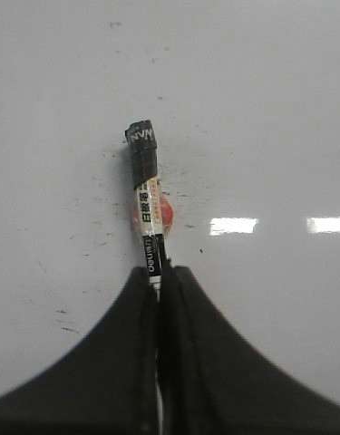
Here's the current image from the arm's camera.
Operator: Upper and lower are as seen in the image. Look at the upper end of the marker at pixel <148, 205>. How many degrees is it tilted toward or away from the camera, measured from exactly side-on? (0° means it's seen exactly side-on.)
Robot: 7 degrees away.
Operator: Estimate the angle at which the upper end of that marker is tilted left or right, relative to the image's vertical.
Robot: 7 degrees left.
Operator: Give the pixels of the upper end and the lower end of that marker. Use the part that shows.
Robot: <138, 121> and <158, 289>
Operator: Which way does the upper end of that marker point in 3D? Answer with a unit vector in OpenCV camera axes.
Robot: x=-0.13, y=-0.99, z=0.08
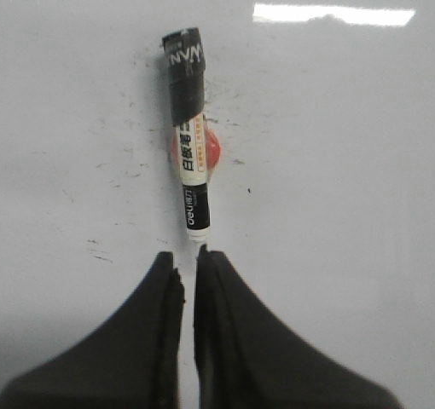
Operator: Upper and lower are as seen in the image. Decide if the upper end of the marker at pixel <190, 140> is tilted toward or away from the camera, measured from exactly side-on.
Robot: Toward.
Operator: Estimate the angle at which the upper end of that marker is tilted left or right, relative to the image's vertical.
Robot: 4 degrees left.
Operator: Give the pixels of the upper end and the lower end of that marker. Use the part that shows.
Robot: <182, 29> and <198, 244>
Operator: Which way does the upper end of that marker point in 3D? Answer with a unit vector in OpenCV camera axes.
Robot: x=-0.05, y=-0.91, z=-0.40
